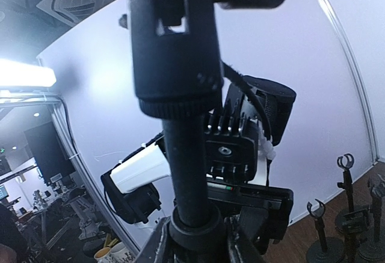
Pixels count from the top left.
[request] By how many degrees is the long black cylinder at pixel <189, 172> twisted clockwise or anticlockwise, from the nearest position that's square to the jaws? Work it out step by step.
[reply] Ends: upper <183, 118>; lower <196, 227>
Axis, lower to upper (right, down, forward): x=-0.09, y=-0.91, z=-0.40
Fingers: x=0.02, y=-0.46, z=0.89
Result: 3° anticlockwise.
